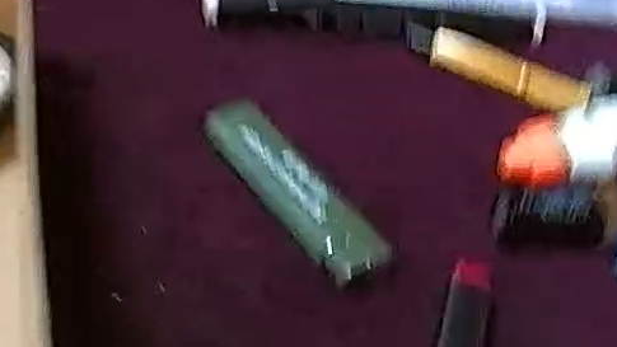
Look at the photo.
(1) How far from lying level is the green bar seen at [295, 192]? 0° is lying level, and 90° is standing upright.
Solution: 2 deg
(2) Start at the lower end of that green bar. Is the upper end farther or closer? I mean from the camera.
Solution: farther
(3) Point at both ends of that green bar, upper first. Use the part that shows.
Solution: [215, 106] and [375, 279]
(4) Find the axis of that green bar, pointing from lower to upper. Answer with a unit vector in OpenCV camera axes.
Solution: [-0.59, -0.61, 0.53]
